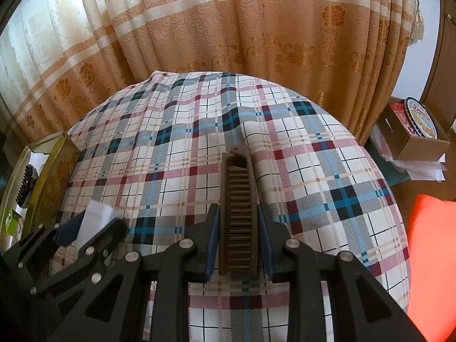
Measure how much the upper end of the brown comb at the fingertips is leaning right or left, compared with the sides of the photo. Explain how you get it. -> Ends: upper <237, 145>; lower <239, 276>
Result: 1 degree left
